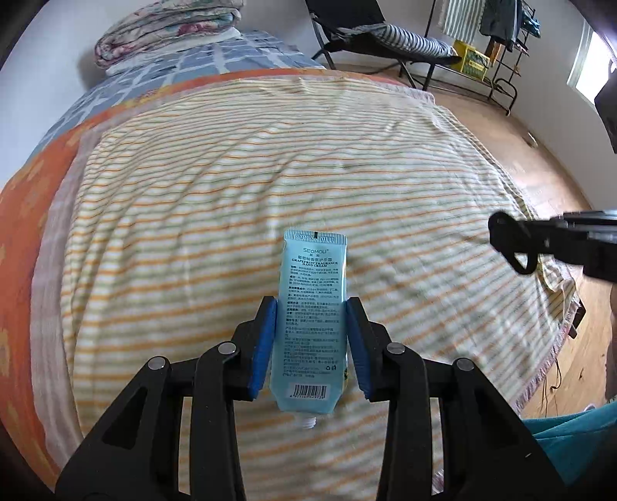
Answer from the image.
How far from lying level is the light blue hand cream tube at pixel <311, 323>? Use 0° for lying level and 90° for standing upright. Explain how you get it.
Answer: Ends: lower <308, 415>; upper <314, 229>
Axis, upper to lower (right, down, forward): x=-0.03, y=0.88, z=-0.48
Up: x=0.12, y=-0.49, z=-0.86
Result: 1°.
